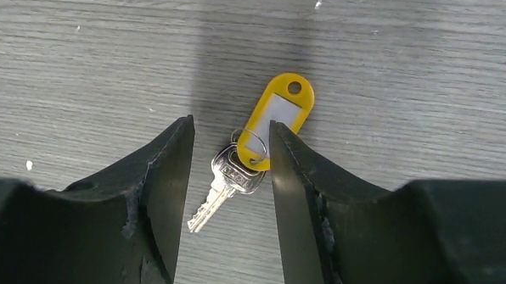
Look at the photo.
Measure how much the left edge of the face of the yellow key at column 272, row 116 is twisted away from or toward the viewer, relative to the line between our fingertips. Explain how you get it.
Normal (right, down, forward): x=-0.14, y=0.24, z=-0.96
Line between the fingertips: x=1.00, y=0.00, z=0.05
Result: Away from the viewer by 11 deg
